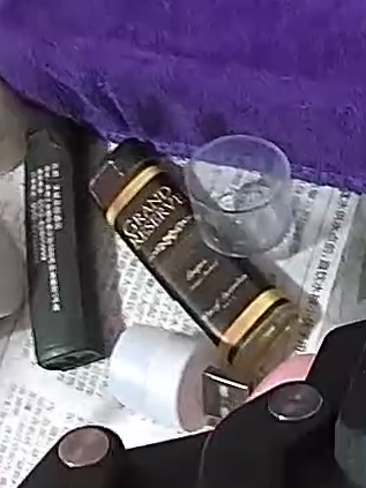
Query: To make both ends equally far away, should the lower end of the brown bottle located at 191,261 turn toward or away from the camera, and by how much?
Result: Turn it away from the camera by 36 degrees.
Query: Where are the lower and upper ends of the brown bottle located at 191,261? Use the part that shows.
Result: 282,361 and 106,155
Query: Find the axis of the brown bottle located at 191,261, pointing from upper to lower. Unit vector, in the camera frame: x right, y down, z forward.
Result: x=0.53, y=0.61, z=-0.59
